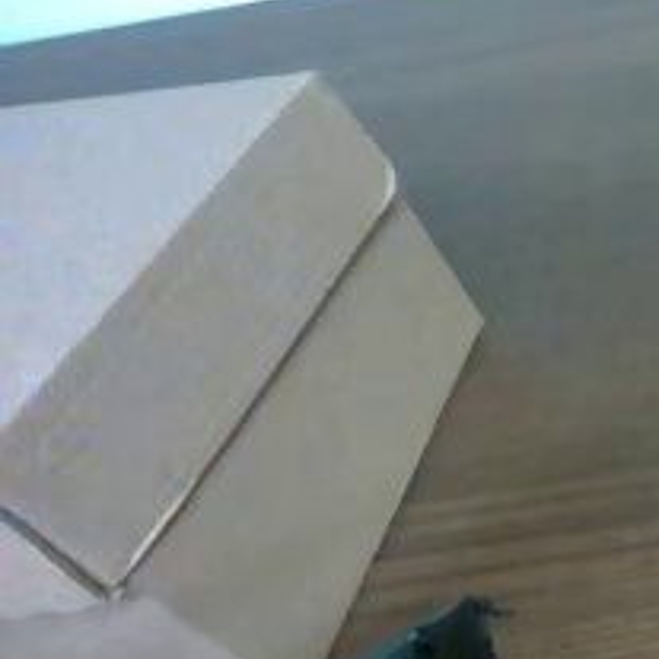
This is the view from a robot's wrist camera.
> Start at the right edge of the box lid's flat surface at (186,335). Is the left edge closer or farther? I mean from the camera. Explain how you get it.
Normal (right, down, forward): [0.77, -0.04, -0.63]
Result: closer
